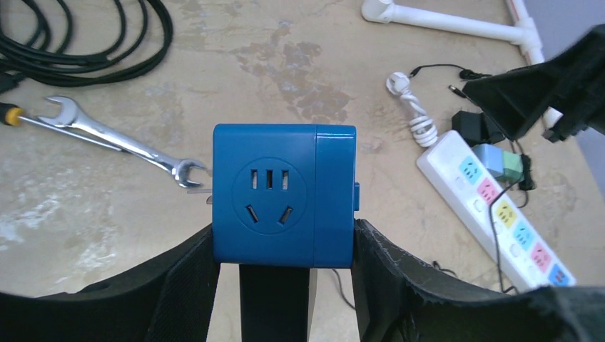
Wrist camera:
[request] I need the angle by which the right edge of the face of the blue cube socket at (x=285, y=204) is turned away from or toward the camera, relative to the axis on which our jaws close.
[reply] toward the camera by 6°
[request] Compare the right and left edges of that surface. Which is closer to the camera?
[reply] the right edge
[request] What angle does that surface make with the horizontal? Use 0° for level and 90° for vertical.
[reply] 30°
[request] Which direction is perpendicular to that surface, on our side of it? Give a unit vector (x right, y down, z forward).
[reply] (-0.10, 0.02, -0.99)
